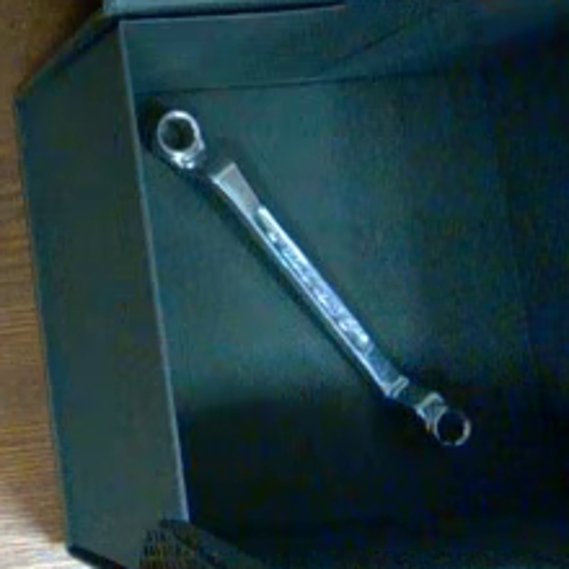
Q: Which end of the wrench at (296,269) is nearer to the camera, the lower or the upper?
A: Upper
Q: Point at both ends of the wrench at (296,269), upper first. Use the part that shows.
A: (165,113) and (449,449)
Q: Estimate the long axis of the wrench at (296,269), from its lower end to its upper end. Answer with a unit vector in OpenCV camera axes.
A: [-0.56, -0.78, -0.30]
